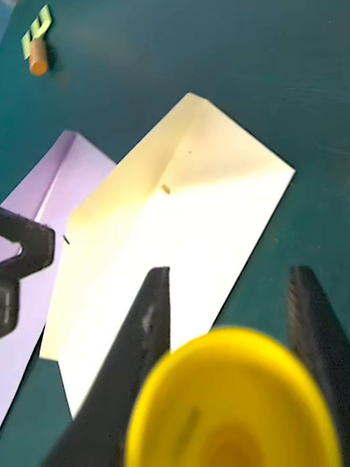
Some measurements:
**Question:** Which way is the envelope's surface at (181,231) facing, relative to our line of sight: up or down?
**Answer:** up

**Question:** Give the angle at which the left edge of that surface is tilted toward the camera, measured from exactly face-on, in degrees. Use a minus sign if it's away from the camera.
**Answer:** -47

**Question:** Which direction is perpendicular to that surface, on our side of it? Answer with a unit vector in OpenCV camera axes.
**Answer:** [-0.72, -0.21, -0.66]

